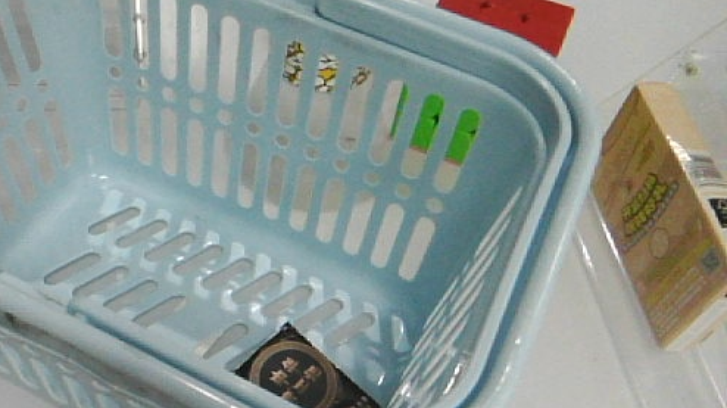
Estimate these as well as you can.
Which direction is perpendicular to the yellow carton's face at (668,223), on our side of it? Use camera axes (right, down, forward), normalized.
[-0.97, -0.01, -0.24]

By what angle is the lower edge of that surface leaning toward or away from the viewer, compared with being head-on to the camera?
2° toward

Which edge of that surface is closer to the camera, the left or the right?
Right

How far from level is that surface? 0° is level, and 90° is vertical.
89°

